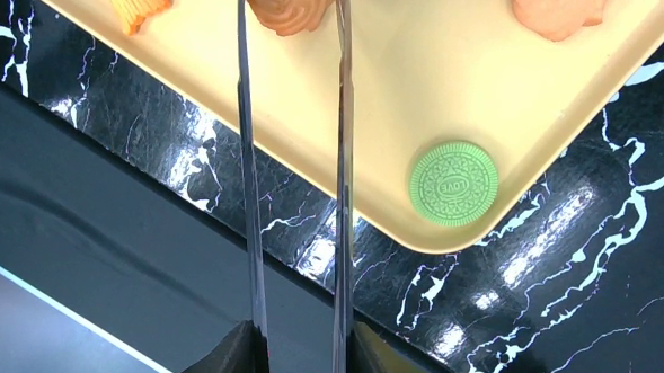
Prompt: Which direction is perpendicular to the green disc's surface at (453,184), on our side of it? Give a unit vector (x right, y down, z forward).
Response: x=-0.16, y=0.18, z=-0.97

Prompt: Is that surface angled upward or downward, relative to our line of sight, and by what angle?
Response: down by 10°

